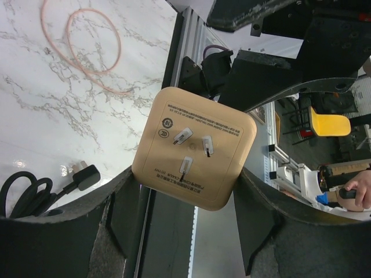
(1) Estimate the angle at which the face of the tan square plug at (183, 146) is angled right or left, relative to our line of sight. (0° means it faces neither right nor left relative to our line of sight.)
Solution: Left by 5 degrees.
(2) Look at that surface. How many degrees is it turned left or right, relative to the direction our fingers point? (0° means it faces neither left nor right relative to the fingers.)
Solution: Left by 5 degrees.
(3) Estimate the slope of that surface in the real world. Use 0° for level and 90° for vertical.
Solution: 55 degrees.
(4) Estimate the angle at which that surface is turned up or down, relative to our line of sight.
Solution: Down by 7 degrees.
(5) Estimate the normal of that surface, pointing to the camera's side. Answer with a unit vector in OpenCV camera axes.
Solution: x=-0.08, y=0.09, z=-0.99
